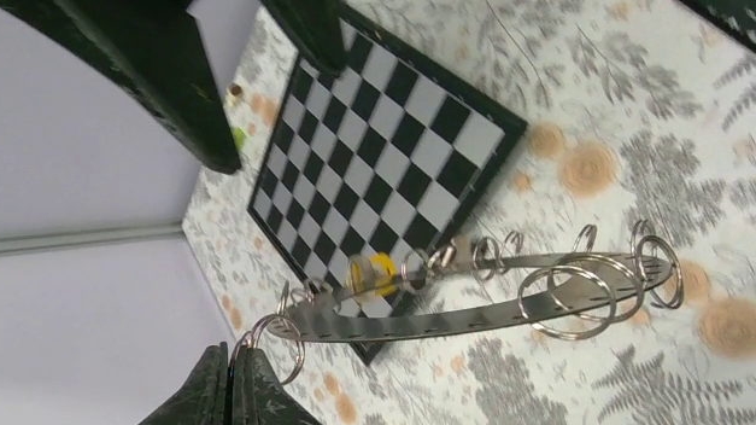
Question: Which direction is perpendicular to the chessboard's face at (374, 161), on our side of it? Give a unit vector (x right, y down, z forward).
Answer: [-0.70, 0.06, -0.71]

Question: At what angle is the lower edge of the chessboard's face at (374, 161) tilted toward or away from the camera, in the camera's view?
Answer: 0 deg

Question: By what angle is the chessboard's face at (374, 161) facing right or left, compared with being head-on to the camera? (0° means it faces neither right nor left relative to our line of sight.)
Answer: Left by 45 deg

